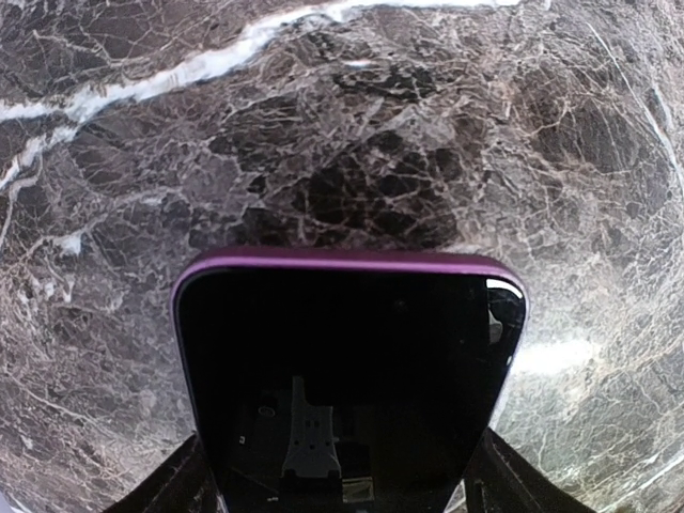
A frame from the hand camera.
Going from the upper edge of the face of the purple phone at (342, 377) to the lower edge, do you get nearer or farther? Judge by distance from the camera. Farther.
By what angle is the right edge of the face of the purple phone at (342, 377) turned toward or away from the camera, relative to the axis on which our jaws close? Away by 2°.
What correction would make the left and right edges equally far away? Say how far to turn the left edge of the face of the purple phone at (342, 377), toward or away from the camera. Turn it away from the camera by 3°.
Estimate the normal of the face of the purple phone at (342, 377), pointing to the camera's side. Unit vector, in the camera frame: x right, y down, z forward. [0.05, 0.23, -0.97]
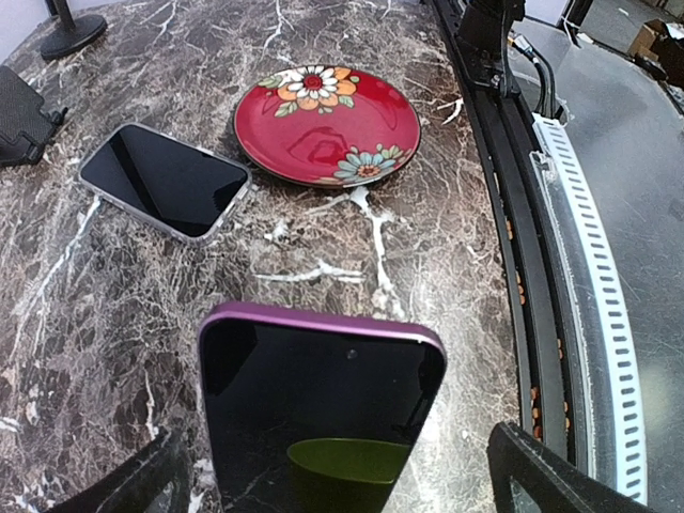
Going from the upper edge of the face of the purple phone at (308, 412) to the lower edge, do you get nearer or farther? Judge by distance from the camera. Farther.
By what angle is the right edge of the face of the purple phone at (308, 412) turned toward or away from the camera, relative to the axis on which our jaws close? 0°.
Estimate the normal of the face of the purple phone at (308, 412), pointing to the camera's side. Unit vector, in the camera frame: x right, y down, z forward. [0.01, 0.36, -0.93]
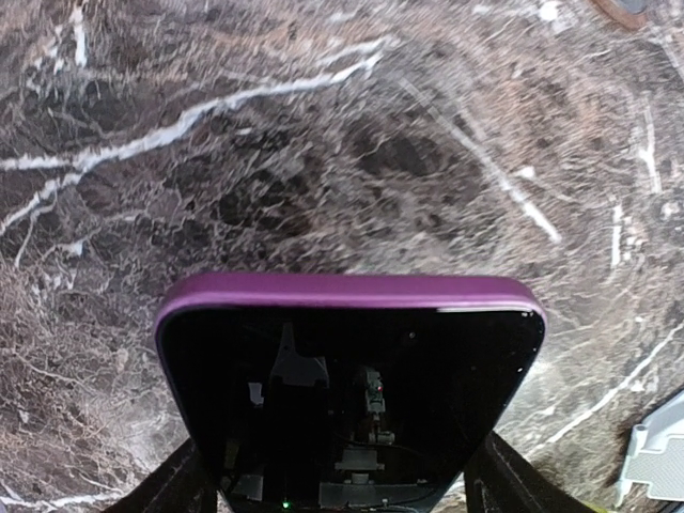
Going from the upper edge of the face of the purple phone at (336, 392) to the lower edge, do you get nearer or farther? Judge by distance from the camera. Farther.
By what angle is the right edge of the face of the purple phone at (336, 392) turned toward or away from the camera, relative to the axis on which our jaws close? Away by 1°.
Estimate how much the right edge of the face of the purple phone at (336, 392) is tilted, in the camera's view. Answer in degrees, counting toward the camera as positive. -2
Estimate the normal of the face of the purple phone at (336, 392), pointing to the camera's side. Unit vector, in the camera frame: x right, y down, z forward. [0.04, 0.46, -0.89]
